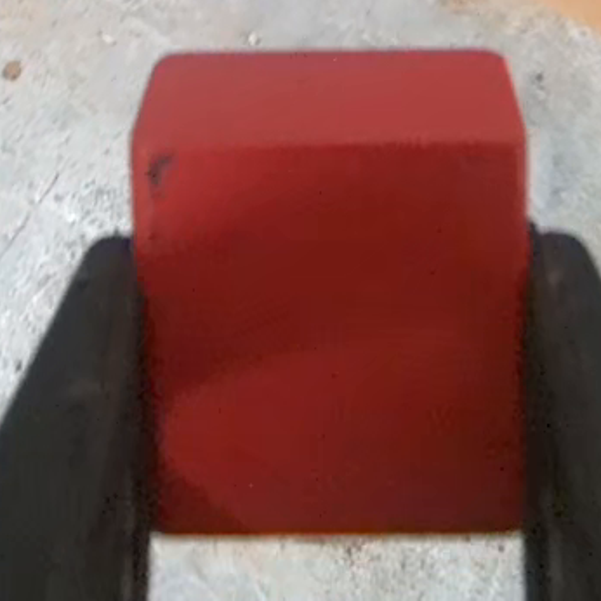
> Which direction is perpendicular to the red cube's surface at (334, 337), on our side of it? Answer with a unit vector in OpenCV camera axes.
[-0.05, 0.52, -0.85]
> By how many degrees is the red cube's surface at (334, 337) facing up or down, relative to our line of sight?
33 degrees down
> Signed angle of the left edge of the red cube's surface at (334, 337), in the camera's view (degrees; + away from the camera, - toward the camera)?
2
